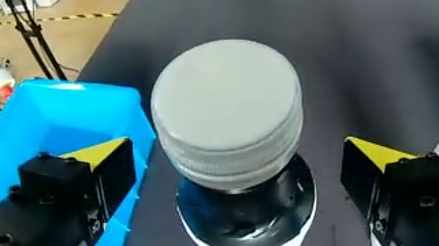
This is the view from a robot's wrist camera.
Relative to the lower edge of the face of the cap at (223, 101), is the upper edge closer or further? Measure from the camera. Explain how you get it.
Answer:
Normal (right, down, forward): x=-0.16, y=-0.50, z=-0.85
Result: Further.
